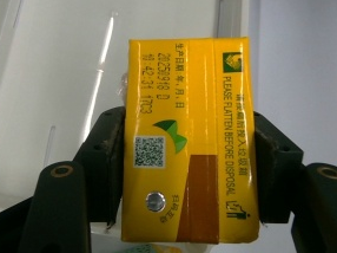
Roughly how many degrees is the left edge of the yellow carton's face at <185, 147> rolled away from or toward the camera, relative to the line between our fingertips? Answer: 2 deg away
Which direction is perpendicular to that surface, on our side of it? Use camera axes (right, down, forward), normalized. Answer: (0.01, -0.16, -0.99)
